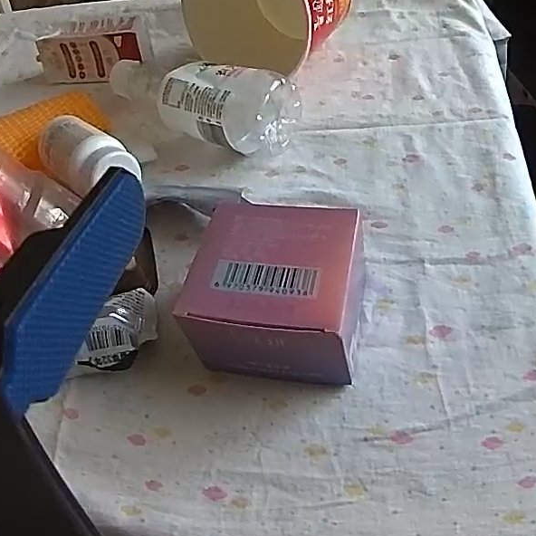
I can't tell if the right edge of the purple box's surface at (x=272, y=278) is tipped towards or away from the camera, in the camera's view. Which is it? Towards.
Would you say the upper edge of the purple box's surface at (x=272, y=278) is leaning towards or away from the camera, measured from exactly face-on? Away.
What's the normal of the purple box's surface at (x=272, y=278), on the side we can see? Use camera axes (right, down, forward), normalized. (-0.17, -0.62, -0.77)
